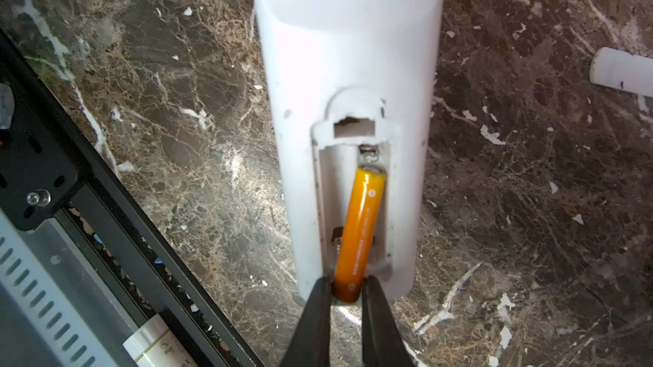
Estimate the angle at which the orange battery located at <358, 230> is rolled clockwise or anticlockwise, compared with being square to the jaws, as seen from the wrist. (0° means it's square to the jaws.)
clockwise by 13°
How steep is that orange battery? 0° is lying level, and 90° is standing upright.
9°
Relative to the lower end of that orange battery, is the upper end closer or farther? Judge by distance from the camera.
closer
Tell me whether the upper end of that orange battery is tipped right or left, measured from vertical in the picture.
right
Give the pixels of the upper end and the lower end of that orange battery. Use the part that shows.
<373, 167> and <342, 300>
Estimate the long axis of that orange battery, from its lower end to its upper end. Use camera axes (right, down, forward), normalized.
x=0.20, y=-0.93, z=-0.31
